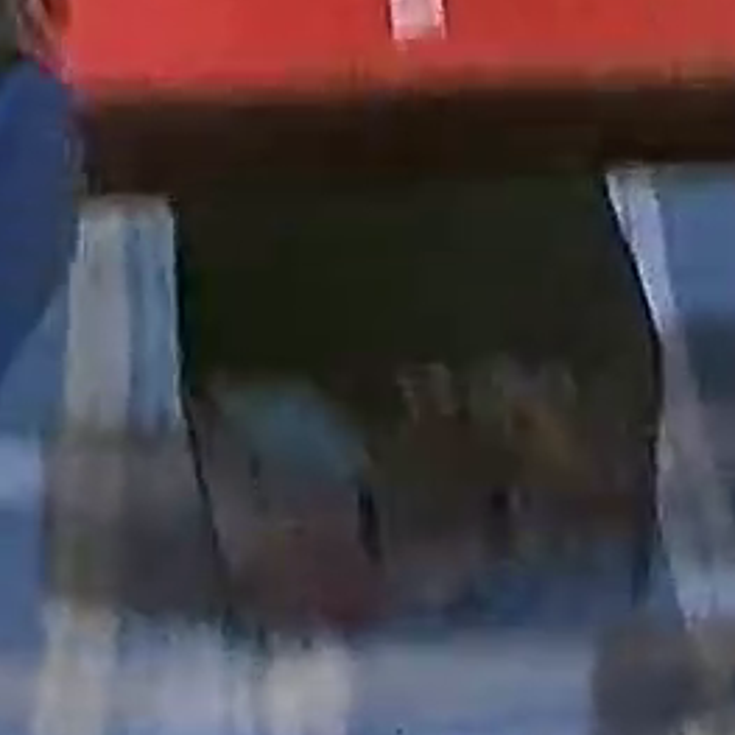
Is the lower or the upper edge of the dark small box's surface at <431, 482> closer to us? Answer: upper
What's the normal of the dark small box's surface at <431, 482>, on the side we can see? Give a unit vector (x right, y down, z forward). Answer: [0.11, 0.72, -0.68]
